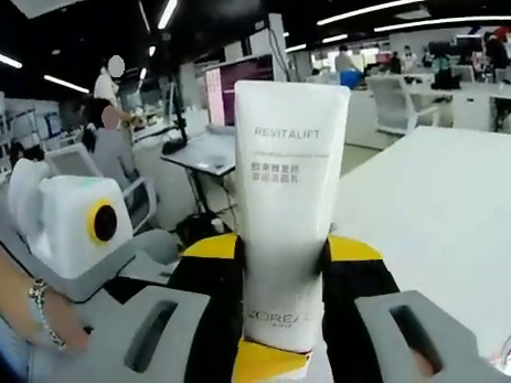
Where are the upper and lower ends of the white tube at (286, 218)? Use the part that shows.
(290, 82) and (281, 351)
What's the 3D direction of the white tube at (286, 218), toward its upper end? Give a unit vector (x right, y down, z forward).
(0.02, -0.97, -0.24)
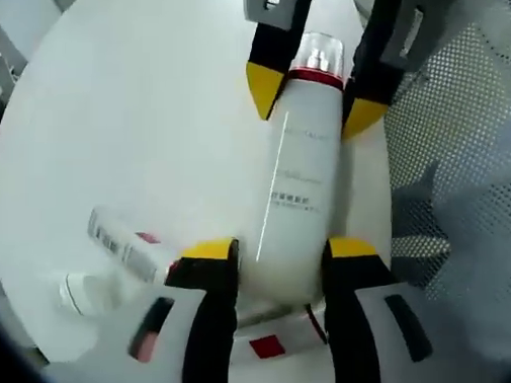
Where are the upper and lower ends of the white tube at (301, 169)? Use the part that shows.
(320, 34) and (276, 302)
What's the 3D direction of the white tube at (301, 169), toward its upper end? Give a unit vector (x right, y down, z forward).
(0.21, -0.97, 0.10)
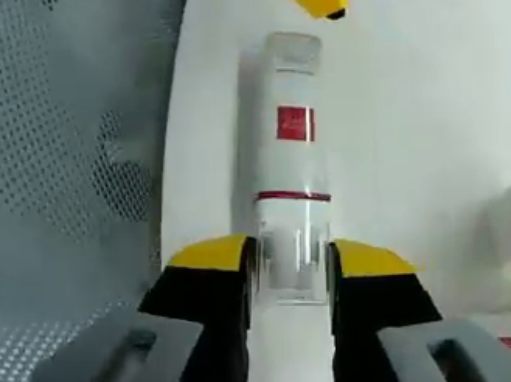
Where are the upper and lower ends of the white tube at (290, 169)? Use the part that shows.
(287, 33) and (295, 304)
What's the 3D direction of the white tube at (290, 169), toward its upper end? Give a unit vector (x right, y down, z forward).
(0.01, -0.98, 0.20)
